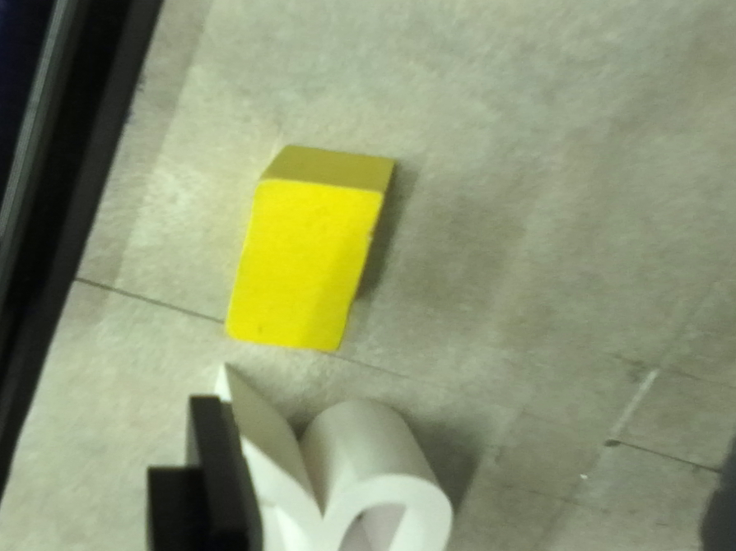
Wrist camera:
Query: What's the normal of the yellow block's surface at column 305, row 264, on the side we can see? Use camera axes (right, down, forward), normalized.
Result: x=0.24, y=0.33, z=-0.91
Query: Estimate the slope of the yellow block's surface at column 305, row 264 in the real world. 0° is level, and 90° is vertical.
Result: 1°
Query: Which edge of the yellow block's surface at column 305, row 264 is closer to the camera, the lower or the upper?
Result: upper
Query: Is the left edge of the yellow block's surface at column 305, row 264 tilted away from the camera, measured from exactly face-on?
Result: no
